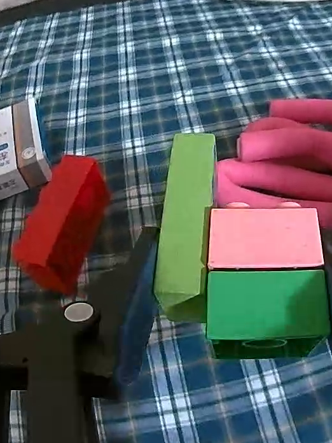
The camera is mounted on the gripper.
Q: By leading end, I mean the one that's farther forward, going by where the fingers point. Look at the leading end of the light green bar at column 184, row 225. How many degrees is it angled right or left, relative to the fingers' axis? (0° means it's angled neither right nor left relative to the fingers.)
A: right by 3°
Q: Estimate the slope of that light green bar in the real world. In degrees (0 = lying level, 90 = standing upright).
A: 2°
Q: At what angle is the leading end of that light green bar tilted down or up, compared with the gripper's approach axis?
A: up by 31°
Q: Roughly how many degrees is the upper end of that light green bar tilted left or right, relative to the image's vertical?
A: right by 7°
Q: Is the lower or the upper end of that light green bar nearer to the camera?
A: lower
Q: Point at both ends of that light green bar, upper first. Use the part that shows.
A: column 197, row 132 and column 173, row 317
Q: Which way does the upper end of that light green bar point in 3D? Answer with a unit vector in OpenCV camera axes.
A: x=0.14, y=-0.85, z=0.50
